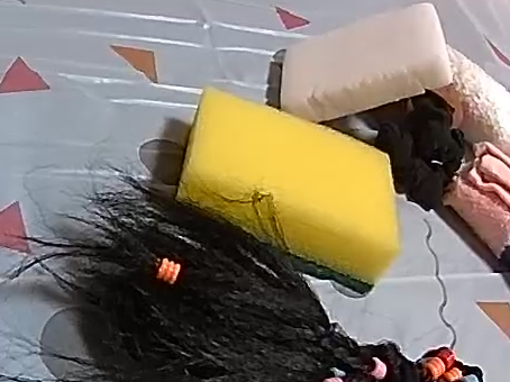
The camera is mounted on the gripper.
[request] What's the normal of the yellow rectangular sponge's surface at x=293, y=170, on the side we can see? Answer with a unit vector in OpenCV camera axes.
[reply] (0.35, -0.68, -0.64)
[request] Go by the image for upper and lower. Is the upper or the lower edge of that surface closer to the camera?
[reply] lower
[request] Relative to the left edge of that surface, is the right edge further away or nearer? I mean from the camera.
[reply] further away
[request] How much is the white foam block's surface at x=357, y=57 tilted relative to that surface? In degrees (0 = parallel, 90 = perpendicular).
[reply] 44 deg
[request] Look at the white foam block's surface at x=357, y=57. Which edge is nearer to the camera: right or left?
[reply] right
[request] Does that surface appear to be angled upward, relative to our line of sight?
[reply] yes
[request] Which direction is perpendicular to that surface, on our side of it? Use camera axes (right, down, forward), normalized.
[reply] (-0.40, -0.66, -0.63)
